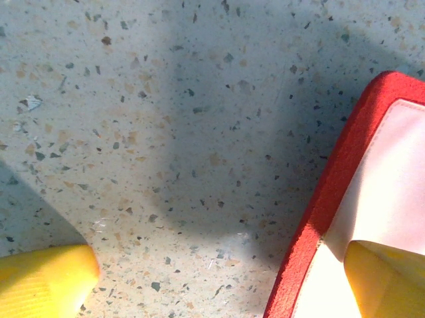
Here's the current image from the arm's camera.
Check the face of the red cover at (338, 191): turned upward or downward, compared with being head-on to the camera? downward
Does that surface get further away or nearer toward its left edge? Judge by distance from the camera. nearer
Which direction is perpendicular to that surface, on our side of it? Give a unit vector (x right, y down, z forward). [0.16, 0.23, -0.96]
